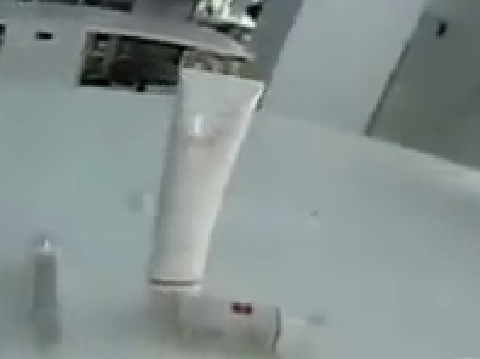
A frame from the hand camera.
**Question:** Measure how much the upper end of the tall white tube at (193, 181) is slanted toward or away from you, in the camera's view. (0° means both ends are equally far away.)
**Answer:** 20° toward

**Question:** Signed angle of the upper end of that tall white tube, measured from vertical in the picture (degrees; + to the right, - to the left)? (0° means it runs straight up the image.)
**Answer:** 13

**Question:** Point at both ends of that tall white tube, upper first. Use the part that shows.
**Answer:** (223, 73) and (173, 291)

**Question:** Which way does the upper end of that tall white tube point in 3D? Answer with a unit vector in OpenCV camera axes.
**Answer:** x=0.23, y=-0.92, z=-0.30

